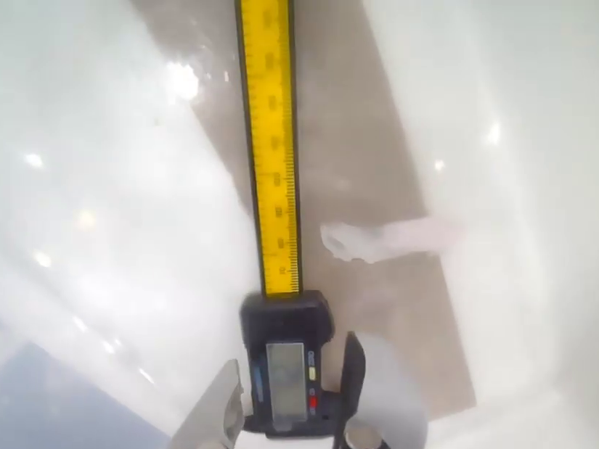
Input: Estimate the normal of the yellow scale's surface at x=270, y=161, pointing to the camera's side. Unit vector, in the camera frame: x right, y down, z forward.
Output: (0.07, 0.10, -0.99)
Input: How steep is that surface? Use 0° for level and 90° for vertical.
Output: 7°
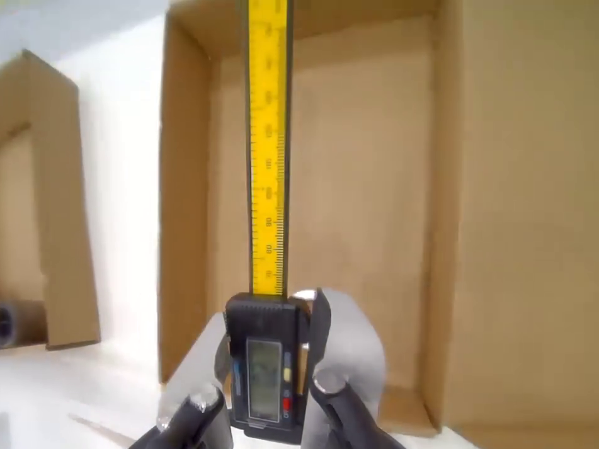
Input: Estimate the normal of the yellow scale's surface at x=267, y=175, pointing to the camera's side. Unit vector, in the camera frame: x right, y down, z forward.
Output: (0.00, 0.06, -1.00)
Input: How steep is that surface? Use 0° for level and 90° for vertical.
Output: 23°
